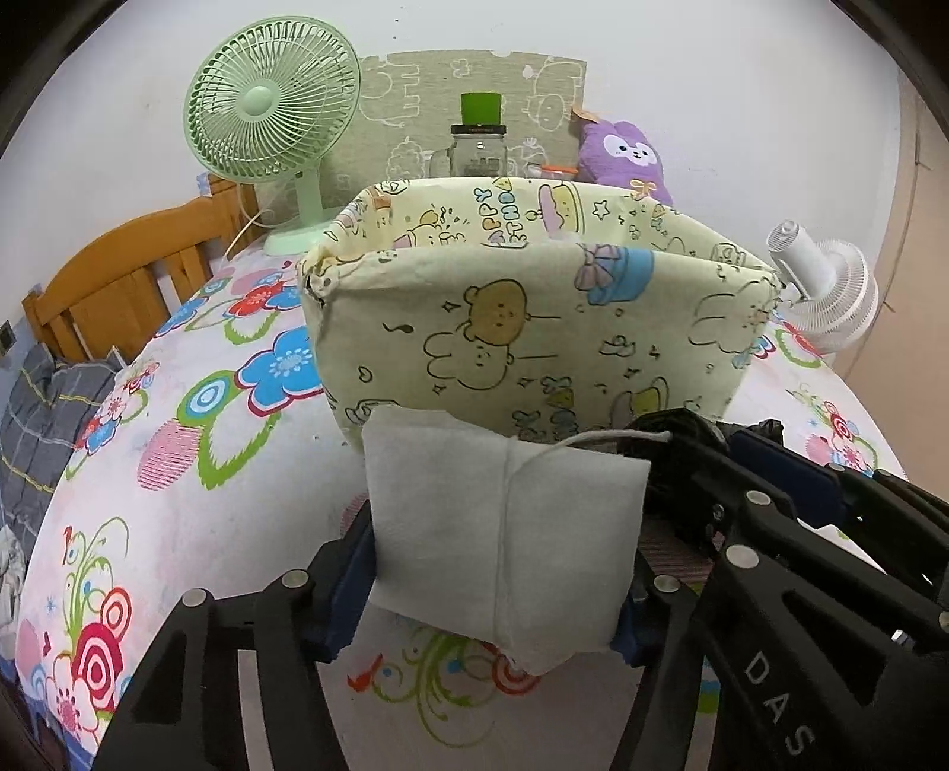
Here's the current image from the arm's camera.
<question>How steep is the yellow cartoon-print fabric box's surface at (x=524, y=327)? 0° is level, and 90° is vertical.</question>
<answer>89°.</answer>
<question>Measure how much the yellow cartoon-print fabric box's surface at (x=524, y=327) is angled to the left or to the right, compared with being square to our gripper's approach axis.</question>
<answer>Right by 10°.</answer>
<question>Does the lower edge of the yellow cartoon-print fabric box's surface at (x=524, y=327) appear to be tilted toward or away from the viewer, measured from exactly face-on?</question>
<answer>Away.</answer>
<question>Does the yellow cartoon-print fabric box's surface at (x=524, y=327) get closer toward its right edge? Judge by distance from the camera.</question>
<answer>No.</answer>
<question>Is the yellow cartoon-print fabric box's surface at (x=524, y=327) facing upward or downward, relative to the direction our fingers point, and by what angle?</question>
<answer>Down by 31°.</answer>
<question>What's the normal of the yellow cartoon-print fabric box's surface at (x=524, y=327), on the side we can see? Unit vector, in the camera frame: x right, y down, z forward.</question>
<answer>[0.15, 0.66, -0.74]</answer>
